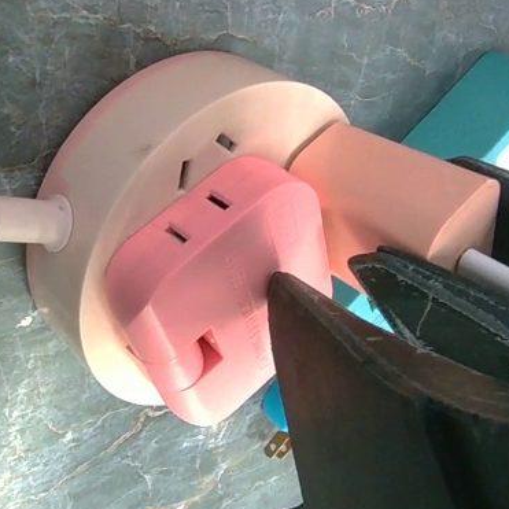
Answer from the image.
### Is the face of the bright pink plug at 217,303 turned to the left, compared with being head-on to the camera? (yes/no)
no

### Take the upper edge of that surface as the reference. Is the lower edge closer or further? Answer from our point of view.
further

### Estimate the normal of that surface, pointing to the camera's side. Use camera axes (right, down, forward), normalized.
[0.64, 0.43, -0.64]

